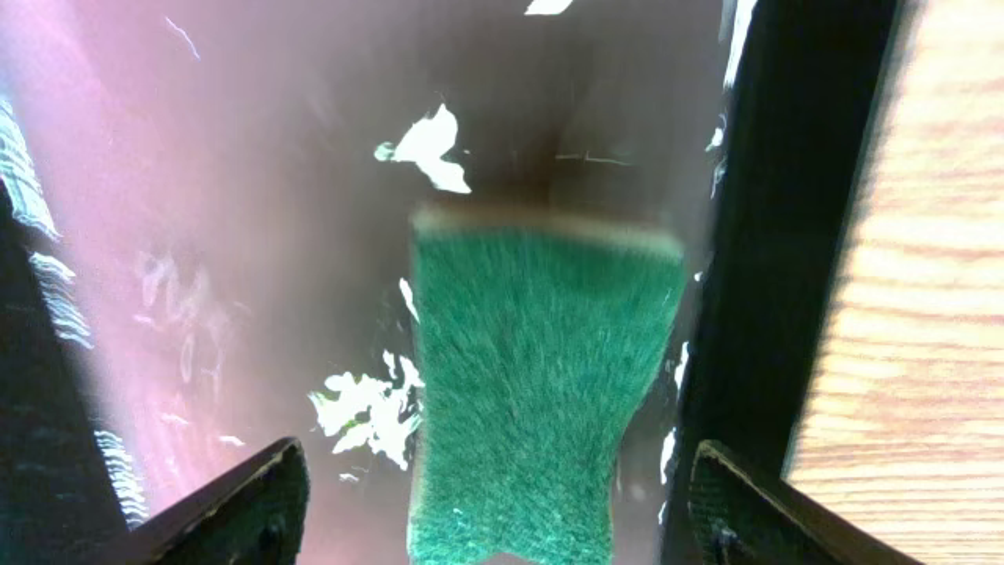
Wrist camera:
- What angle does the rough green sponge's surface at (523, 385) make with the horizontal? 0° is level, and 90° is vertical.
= 7 deg
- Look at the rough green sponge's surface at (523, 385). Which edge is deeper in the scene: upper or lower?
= the lower edge
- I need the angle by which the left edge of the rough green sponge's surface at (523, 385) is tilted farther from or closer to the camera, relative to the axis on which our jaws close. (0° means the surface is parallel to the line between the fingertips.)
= farther from the camera by 4 deg
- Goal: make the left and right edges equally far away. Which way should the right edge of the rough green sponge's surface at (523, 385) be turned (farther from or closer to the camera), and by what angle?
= turn it farther from the camera by 2 deg
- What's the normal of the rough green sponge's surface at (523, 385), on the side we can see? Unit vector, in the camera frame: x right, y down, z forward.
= x=-0.07, y=0.27, z=-0.96
